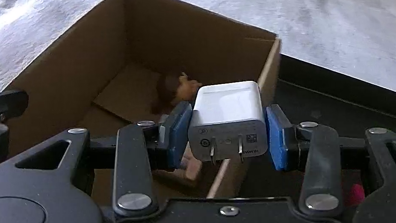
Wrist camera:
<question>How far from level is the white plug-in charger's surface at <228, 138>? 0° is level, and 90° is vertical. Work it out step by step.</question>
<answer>Normal (right, down, forward): x=-0.11, y=0.38, z=-0.92
Up: x=0.06, y=-0.64, z=-0.77
Result: 63°</answer>
